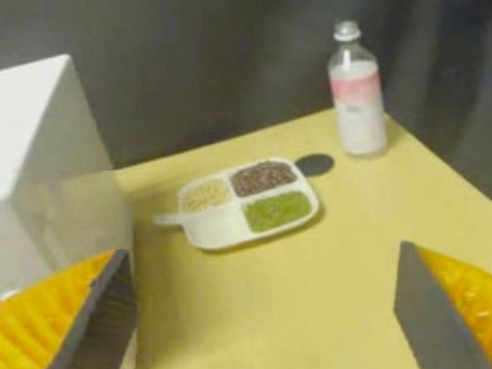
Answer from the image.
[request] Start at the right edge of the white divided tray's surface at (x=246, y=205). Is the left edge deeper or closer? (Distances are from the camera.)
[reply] Deeper.
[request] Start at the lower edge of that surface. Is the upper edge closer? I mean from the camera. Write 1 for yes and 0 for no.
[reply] 0
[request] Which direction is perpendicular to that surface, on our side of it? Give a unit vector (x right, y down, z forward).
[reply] (-0.26, -0.75, -0.61)
